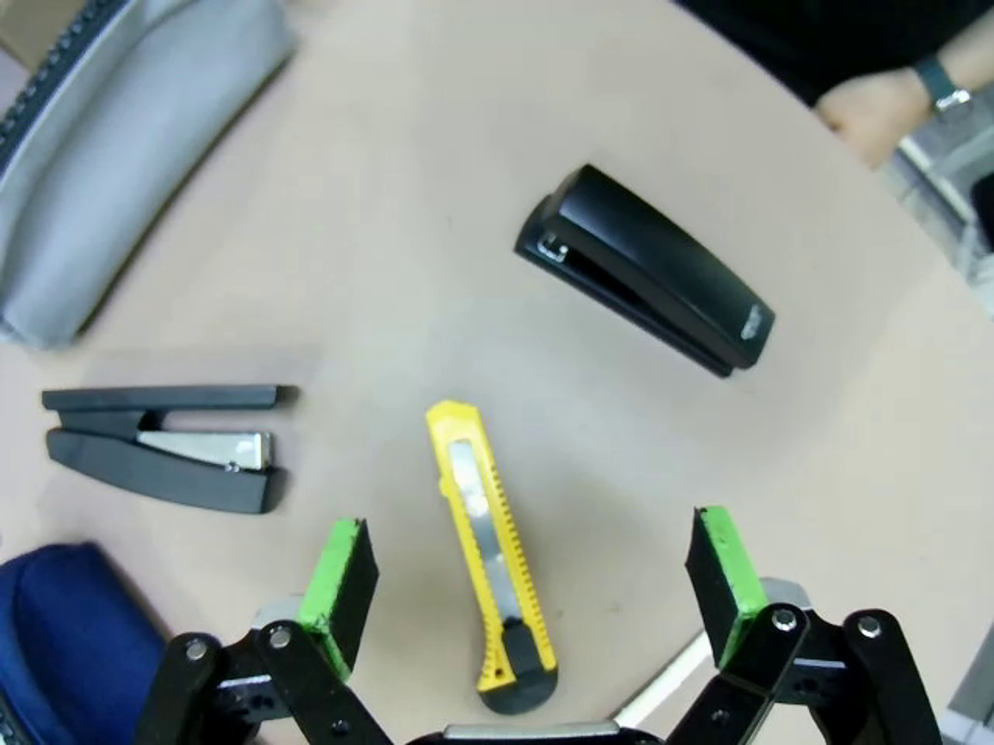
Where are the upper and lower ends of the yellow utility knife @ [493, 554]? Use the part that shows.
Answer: [451, 399] and [536, 708]
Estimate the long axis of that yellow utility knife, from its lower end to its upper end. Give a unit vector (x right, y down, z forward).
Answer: x=-0.25, y=-0.96, z=0.10
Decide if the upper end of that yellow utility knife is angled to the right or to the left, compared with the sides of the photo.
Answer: left
